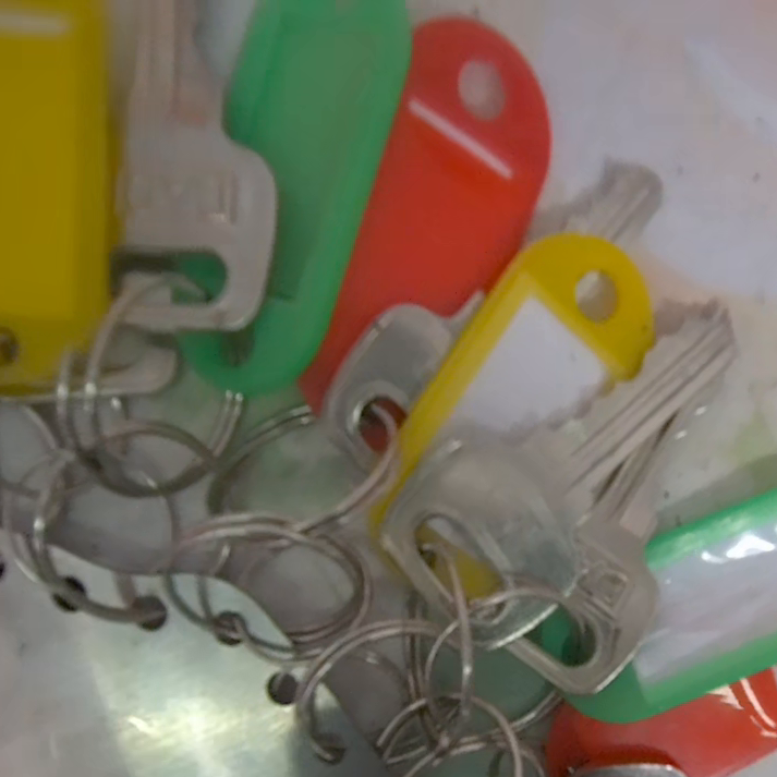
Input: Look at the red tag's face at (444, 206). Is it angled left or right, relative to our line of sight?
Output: right
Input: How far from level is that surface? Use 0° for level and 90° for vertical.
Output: 11°
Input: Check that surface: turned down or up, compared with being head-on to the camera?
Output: up
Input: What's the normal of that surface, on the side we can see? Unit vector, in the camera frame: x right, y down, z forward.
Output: x=0.12, y=-0.09, z=-0.99
